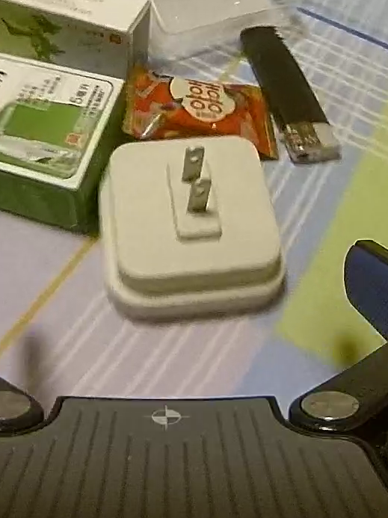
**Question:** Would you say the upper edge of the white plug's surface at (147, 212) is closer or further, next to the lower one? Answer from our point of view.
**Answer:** Further.

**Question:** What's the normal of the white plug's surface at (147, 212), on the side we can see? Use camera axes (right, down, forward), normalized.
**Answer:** (0.04, -0.42, -0.91)

